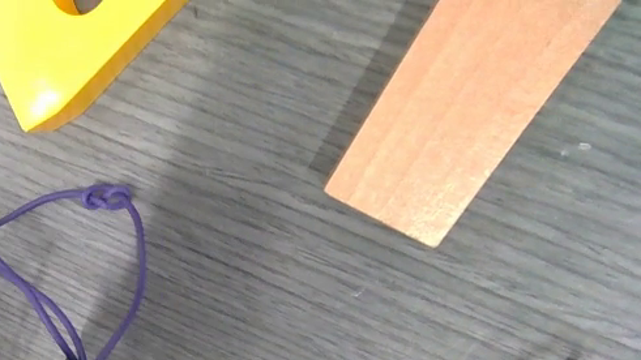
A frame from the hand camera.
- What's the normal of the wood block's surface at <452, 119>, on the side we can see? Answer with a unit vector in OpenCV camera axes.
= [0.02, 0.08, -1.00]
